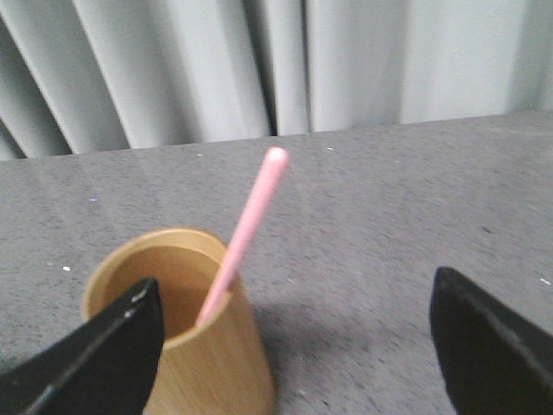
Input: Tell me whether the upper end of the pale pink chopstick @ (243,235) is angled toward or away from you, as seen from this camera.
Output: toward
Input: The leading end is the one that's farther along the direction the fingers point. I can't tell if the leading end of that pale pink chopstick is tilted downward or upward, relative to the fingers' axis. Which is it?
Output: down
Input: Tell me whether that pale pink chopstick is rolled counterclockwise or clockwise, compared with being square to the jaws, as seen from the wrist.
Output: CW
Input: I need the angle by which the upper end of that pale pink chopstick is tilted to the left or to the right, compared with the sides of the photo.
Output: right by 25°
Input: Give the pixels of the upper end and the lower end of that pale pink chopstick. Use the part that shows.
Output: (283,149) and (201,327)
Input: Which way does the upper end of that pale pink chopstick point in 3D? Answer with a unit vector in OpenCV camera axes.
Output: x=0.34, y=-0.68, z=-0.66
